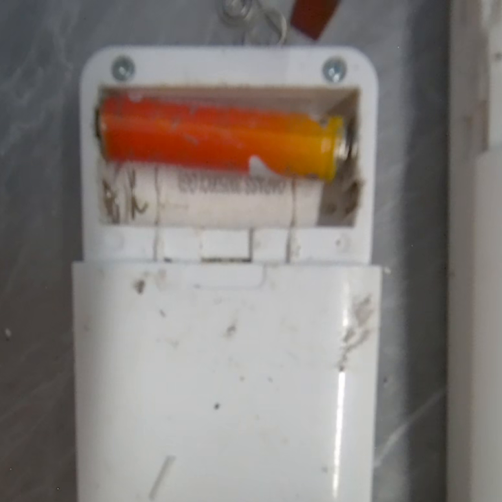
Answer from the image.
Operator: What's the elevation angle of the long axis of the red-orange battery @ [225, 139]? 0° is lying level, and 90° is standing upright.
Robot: 6°
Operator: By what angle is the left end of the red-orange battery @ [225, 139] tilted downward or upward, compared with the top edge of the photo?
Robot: Upward by 7°
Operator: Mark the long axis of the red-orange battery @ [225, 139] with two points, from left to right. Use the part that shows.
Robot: [96, 123] and [350, 154]
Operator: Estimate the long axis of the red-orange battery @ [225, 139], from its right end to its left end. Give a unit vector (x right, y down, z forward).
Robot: [-0.99, -0.12, 0.00]
